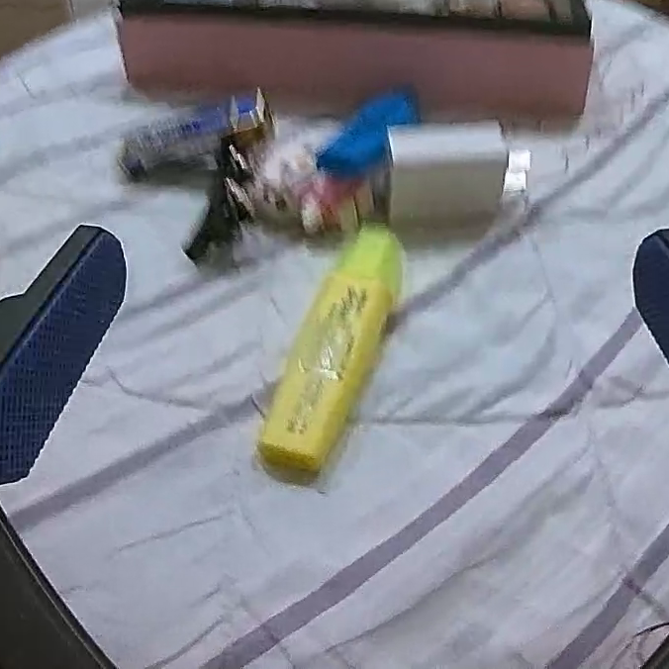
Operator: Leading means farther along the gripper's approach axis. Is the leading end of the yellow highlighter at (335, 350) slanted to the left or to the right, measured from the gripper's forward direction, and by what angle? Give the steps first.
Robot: Ends: upper (388, 229); lower (281, 469)
Axis, lower to upper (right, down, forward): (0.34, -0.76, 0.56)
Fingers: (0.06, -0.65, 0.76)
Result: right by 17°
